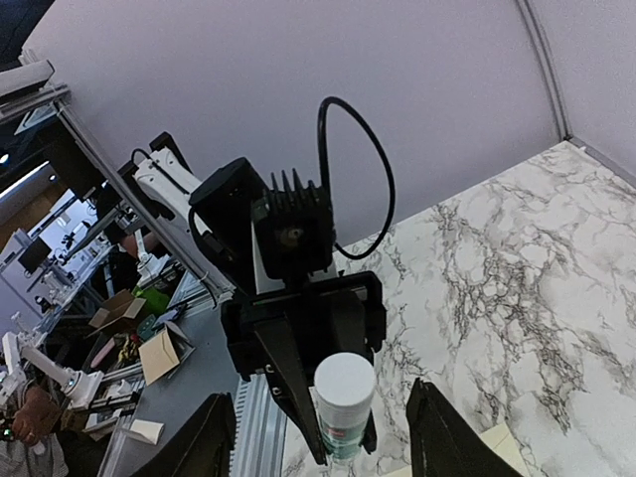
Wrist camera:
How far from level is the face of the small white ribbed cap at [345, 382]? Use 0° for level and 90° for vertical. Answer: 29°.
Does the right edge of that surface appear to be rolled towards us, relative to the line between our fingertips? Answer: Yes.
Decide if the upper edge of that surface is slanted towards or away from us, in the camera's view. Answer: Away.
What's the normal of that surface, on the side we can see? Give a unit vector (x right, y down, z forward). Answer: [-0.13, -0.62, -0.77]
